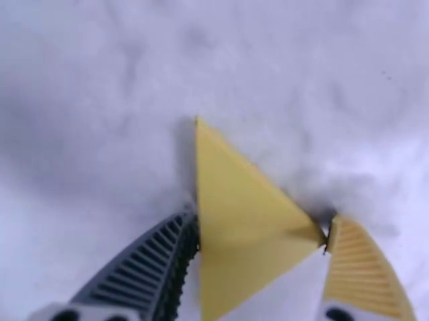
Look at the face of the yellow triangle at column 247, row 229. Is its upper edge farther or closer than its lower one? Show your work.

Normal (right, down, forward): x=-0.07, y=0.46, z=-0.88
Result: closer

